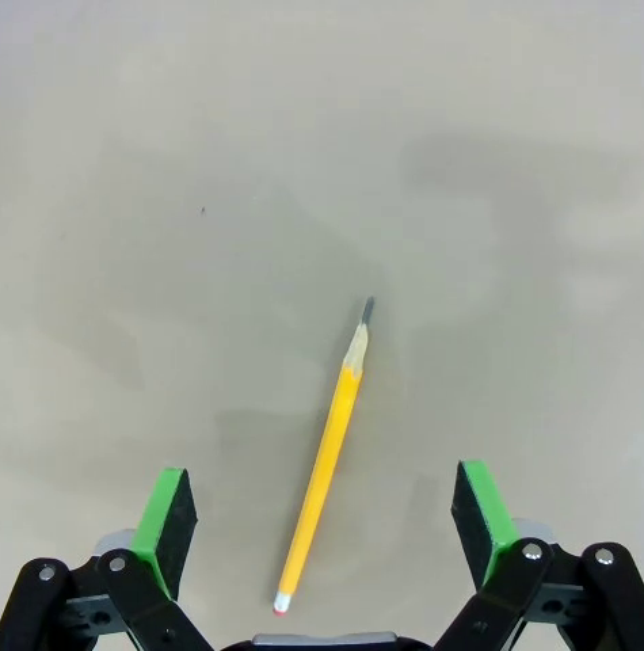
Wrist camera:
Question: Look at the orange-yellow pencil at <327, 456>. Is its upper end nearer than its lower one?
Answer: yes

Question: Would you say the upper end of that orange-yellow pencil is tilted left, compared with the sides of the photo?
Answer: no

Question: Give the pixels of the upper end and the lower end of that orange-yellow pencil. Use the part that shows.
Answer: <371, 297> and <280, 614>

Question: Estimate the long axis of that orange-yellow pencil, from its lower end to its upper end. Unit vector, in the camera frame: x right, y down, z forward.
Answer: x=0.22, y=-0.93, z=-0.30

